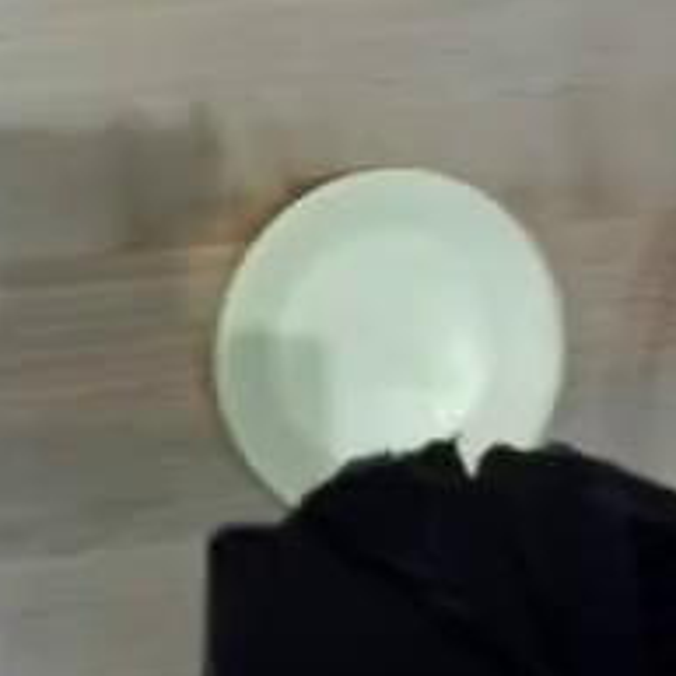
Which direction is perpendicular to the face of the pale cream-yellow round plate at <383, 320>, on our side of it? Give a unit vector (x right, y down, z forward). x=0.31, y=0.08, z=-0.95
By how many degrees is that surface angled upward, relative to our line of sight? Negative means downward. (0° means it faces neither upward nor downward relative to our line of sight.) -4
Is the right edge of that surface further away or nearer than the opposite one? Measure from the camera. further away
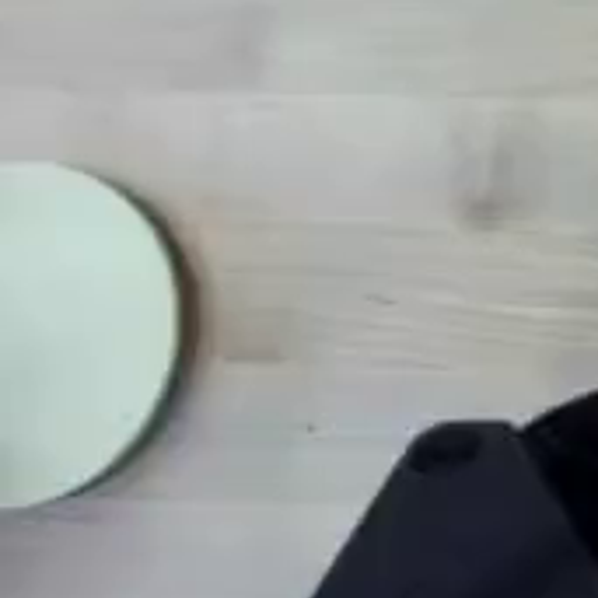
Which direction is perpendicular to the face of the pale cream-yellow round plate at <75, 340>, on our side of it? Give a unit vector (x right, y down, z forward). x=-0.60, y=-0.06, z=-0.80
